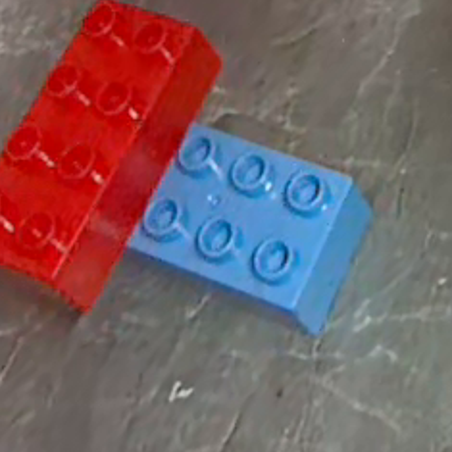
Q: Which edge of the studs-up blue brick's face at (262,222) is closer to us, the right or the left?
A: right
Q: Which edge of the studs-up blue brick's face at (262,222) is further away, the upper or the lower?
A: upper
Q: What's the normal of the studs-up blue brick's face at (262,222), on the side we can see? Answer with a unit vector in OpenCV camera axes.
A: (-0.36, -0.36, -0.86)
